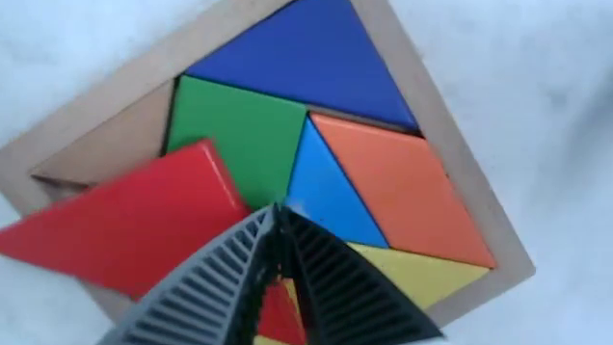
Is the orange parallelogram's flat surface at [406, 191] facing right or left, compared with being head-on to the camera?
right

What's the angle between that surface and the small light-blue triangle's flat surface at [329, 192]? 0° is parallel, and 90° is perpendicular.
2 degrees

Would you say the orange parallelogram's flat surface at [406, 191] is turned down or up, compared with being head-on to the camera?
down

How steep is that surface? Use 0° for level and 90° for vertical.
2 degrees

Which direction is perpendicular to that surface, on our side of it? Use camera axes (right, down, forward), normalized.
x=0.08, y=0.28, z=-0.96

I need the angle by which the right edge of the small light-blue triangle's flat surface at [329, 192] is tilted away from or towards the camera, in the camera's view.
away by 5 degrees

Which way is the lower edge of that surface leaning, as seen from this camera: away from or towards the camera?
away

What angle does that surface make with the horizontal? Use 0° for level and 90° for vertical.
2 degrees

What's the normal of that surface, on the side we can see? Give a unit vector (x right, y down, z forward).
x=0.03, y=0.28, z=-0.96

